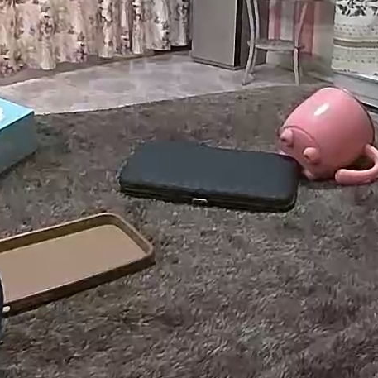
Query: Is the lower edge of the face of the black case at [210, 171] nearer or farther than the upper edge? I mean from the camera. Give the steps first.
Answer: Normal (right, down, forward): [-0.01, -0.85, -0.53]
Result: Nearer
